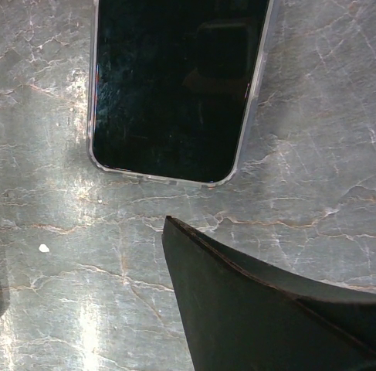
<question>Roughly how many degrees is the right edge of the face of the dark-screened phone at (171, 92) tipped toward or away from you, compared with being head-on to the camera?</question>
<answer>Toward by 6 degrees</answer>
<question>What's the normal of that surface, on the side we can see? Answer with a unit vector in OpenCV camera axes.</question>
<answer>[-0.06, 0.33, -0.94]</answer>
